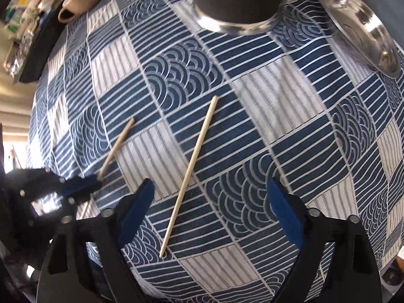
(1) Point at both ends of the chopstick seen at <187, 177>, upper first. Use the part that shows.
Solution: <216, 95> and <160, 257>
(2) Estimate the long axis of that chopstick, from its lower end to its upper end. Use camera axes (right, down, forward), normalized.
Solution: [0.33, -0.94, -0.08]
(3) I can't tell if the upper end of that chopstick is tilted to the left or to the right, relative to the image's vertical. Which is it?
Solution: To the right.
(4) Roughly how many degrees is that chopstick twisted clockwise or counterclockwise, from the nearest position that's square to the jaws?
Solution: 20° clockwise.
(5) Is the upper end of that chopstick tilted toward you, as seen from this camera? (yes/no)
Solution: Yes.
